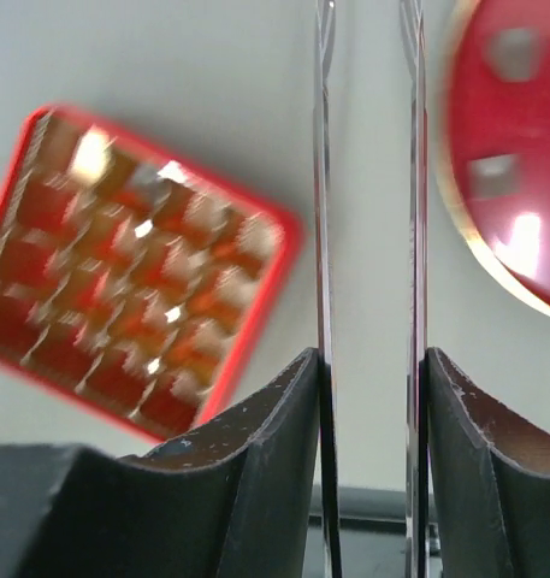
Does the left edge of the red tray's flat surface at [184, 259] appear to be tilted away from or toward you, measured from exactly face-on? away from me
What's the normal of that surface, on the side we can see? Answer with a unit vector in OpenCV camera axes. [-0.16, 0.18, -0.97]
